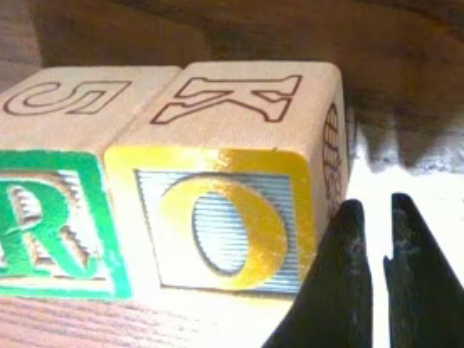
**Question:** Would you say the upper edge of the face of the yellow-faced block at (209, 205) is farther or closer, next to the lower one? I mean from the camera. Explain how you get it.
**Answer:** Normal (right, down, forward): (-0.27, 0.57, -0.78)
Result: closer

